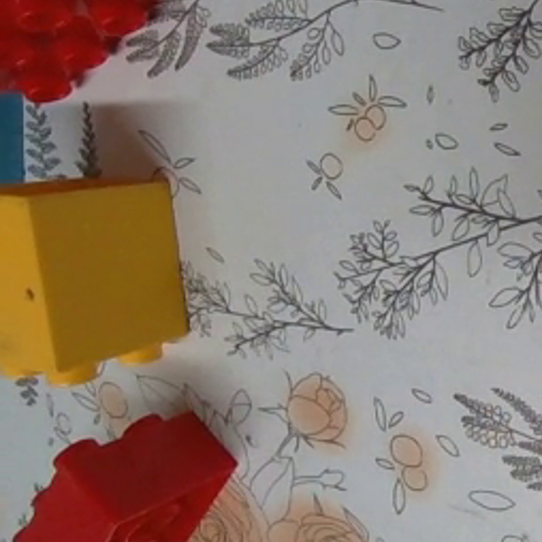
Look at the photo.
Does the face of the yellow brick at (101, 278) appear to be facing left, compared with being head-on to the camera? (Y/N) N
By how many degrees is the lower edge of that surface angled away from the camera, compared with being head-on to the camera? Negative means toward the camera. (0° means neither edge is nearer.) 5
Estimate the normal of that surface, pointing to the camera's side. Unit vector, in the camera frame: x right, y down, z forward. (0.67, 0.07, -0.74)
